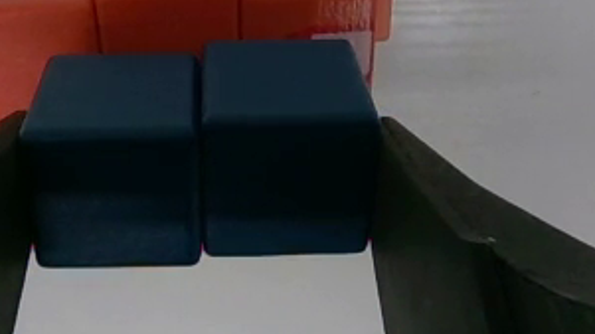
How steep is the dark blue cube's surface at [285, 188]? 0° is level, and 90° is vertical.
7 deg
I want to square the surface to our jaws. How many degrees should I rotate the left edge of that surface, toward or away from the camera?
Turn it 3 deg away from the camera
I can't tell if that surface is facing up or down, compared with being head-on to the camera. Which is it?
Down
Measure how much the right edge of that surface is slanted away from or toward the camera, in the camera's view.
7 deg away from the camera
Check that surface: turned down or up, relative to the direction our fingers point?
Up
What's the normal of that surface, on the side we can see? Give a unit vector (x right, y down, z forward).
(0.11, 0.53, -0.84)
